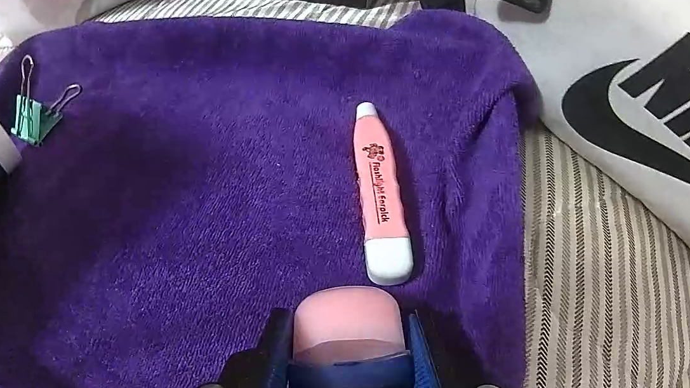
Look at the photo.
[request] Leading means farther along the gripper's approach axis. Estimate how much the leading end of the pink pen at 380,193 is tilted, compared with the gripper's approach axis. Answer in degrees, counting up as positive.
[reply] 43
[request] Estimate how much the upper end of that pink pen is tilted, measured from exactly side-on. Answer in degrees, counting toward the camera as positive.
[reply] -38
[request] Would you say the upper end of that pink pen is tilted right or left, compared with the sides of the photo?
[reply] Left.
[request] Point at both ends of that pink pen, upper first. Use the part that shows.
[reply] 366,102 and 392,285
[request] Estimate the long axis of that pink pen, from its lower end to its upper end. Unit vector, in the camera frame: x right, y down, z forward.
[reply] [-0.06, -0.81, 0.59]
